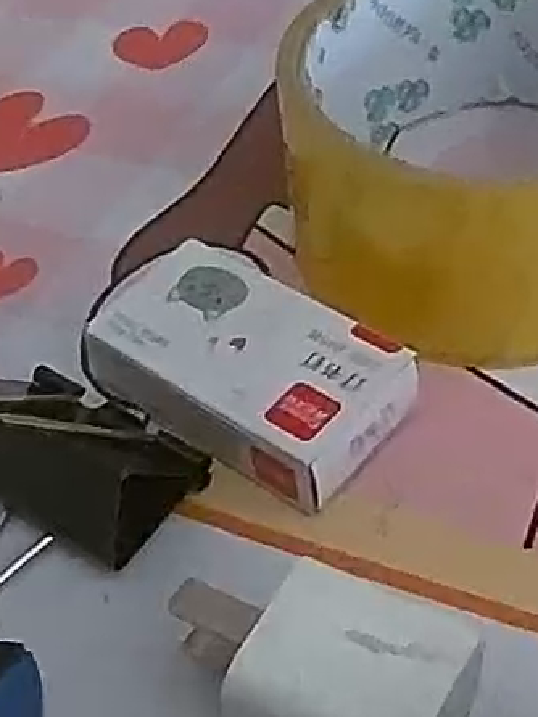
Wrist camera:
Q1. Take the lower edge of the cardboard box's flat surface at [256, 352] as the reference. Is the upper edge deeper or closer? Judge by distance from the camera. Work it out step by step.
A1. Normal (right, down, forward): (-0.10, -0.66, -0.74)
Result: Deeper.

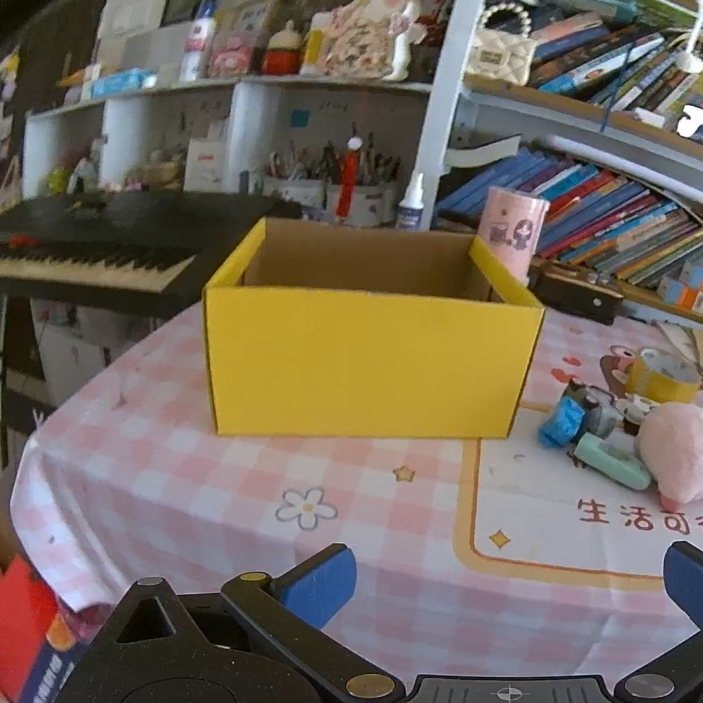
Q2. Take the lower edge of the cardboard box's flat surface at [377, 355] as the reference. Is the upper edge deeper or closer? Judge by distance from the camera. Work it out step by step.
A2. Normal (right, down, forward): (0.03, 0.47, -0.88)
Result: Closer.

